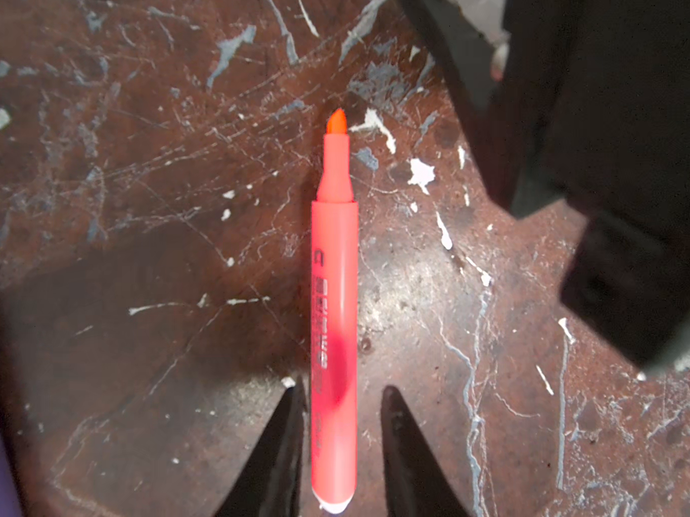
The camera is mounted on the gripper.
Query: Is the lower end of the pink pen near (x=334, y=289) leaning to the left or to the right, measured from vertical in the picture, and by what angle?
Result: 0 degrees
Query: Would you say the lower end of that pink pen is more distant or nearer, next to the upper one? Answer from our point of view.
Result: More distant
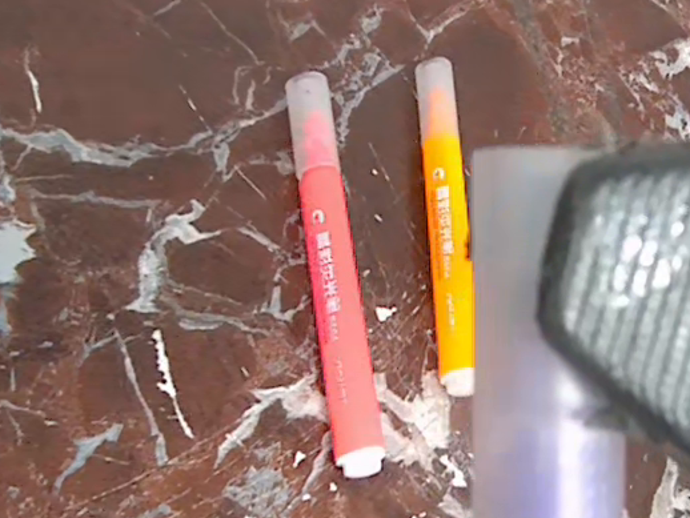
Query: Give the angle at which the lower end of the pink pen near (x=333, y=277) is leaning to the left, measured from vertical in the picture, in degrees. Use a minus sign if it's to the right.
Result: -8
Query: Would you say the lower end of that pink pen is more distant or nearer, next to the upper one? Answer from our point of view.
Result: Nearer
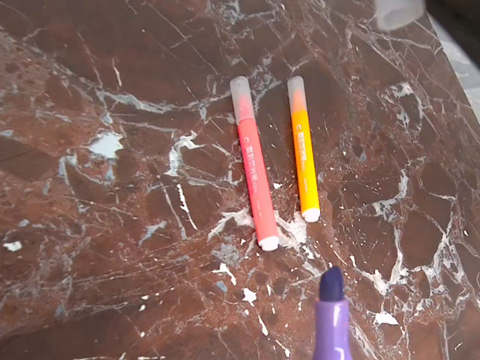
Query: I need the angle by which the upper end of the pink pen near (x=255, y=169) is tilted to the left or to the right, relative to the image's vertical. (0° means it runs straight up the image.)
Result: 10 degrees left
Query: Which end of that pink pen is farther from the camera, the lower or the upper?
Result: Upper
